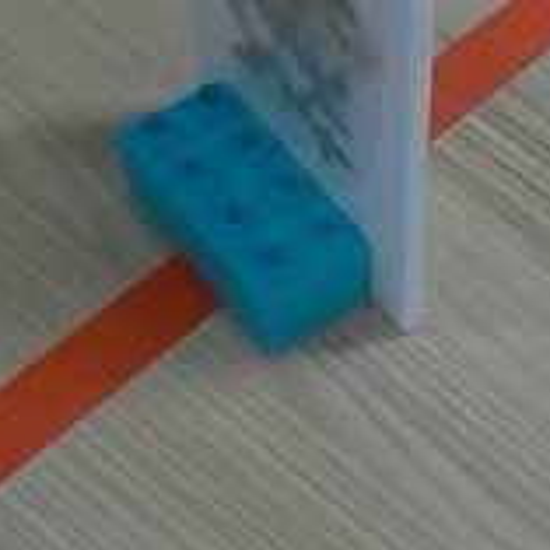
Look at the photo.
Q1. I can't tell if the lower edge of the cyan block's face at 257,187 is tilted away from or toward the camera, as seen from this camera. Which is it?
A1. toward the camera

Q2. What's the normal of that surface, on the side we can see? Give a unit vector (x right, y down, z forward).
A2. [-0.11, -0.57, -0.82]

